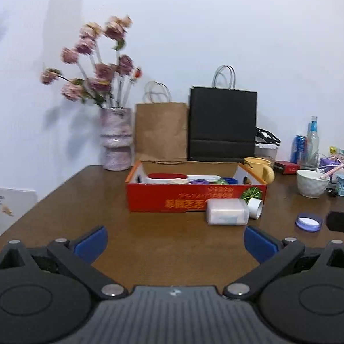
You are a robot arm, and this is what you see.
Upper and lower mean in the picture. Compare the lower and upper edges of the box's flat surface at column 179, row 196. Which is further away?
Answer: The lower edge
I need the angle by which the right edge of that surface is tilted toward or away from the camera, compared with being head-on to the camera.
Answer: 4 deg away from the camera
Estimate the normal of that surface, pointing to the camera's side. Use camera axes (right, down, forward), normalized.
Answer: (0.03, 0.30, -0.95)
